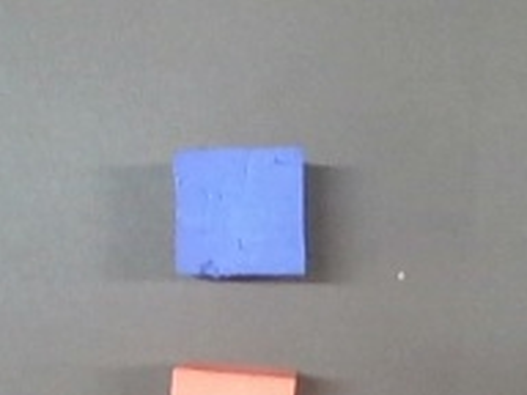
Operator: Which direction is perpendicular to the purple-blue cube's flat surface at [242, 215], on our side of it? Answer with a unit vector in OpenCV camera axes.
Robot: [-0.02, -0.05, -1.00]
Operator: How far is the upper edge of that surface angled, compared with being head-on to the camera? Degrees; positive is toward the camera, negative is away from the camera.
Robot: -2
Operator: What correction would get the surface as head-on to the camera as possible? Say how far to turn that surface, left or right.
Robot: Turn it 2° right.
